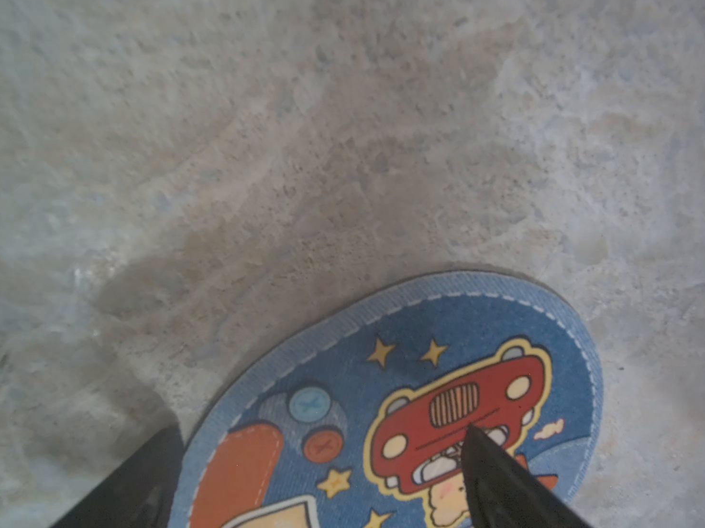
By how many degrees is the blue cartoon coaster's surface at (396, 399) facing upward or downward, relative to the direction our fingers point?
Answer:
upward by 8 deg
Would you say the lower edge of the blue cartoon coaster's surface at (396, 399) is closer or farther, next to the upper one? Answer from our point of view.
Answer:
farther
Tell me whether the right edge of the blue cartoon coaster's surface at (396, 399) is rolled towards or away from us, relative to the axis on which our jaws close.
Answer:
away from us
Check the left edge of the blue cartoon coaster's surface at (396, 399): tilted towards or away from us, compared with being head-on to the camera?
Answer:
towards us
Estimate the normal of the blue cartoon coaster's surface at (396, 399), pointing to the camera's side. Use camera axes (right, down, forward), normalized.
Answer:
x=0.31, y=0.35, z=-0.88
